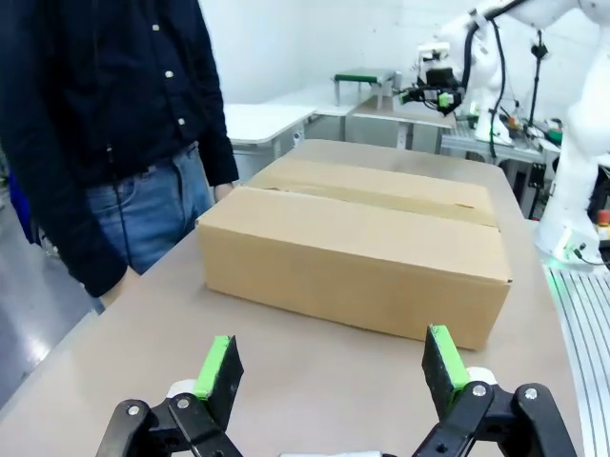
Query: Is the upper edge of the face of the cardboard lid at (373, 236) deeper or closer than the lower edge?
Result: deeper
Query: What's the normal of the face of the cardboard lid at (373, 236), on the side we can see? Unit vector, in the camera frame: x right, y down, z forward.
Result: x=-0.03, y=-0.85, z=-0.53
